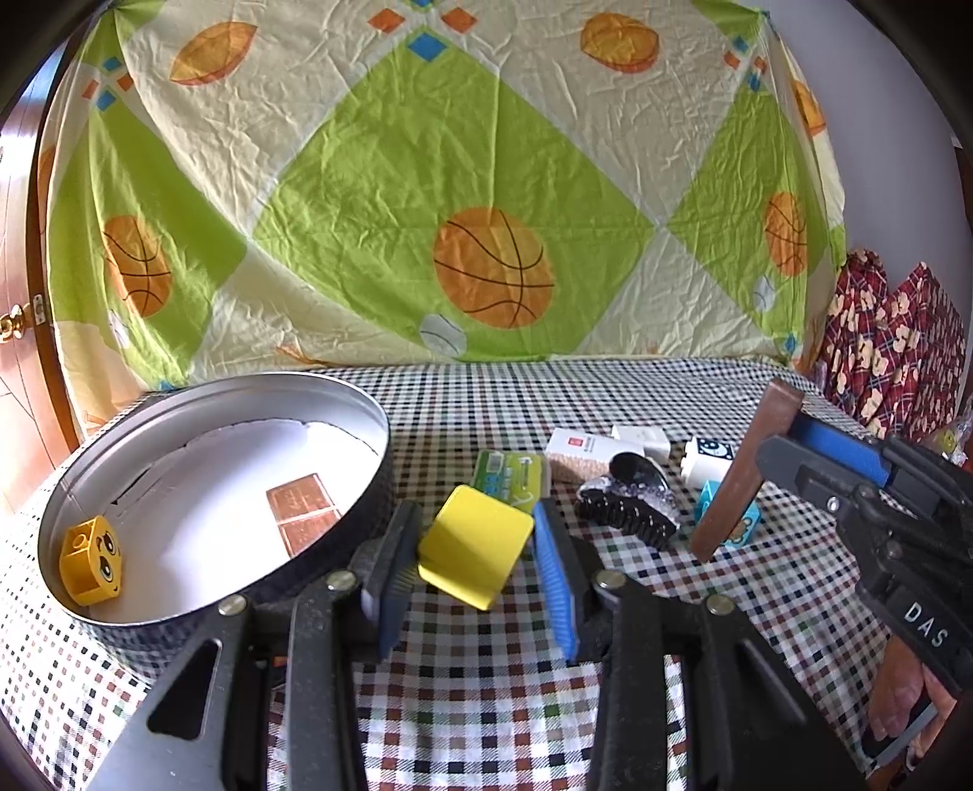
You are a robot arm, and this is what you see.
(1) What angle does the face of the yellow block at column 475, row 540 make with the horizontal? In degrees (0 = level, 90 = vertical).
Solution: 20 deg
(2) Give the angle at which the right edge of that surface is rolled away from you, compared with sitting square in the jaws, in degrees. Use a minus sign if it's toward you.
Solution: -1
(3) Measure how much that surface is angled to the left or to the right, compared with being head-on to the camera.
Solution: 0 deg
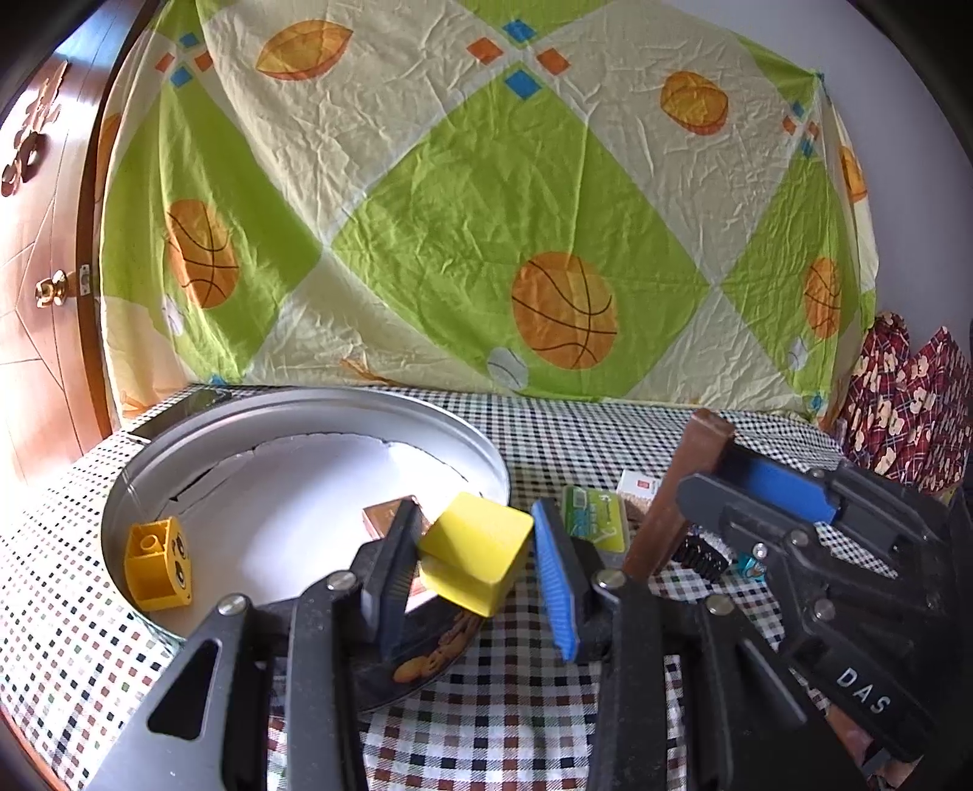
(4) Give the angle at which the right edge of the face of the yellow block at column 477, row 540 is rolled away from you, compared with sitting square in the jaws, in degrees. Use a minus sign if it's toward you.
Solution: -3
